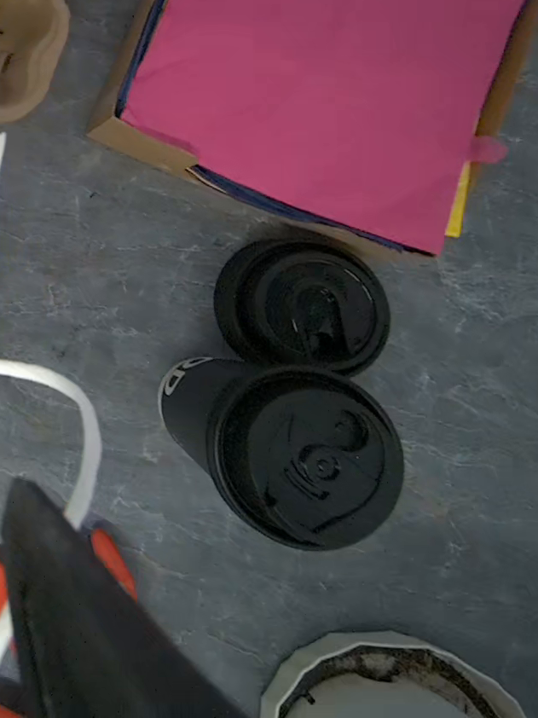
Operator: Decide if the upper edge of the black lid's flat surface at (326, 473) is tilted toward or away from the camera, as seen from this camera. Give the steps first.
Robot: Normal (right, down, forward): x=0.50, y=0.08, z=-0.86
Result: toward the camera
